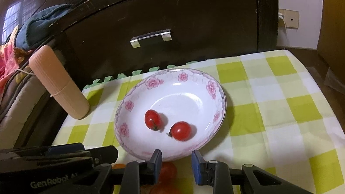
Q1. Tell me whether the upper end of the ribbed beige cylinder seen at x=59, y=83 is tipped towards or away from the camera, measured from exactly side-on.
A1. Towards the camera

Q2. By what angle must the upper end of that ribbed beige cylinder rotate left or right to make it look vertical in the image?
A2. Turn it 35 degrees right

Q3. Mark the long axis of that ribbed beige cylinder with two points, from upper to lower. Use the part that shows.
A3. x=38, y=49 and x=84, y=116

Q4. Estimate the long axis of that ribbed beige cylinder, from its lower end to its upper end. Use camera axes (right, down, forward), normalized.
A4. (-0.19, -0.72, -0.67)

